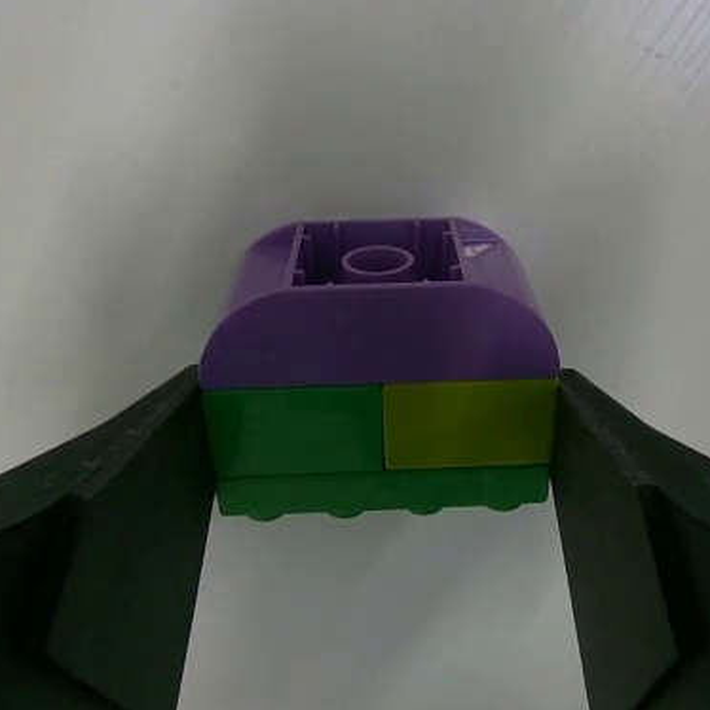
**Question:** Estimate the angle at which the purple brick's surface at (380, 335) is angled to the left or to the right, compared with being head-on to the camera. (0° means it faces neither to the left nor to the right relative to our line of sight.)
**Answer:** 0 degrees

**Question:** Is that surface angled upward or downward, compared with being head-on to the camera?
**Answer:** Down

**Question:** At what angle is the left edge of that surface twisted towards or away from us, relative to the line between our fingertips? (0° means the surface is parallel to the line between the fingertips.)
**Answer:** Towards by 3 degrees

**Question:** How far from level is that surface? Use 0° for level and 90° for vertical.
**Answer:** 6 degrees

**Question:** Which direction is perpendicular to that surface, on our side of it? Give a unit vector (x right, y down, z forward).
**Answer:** (-0.03, 0.42, -0.91)

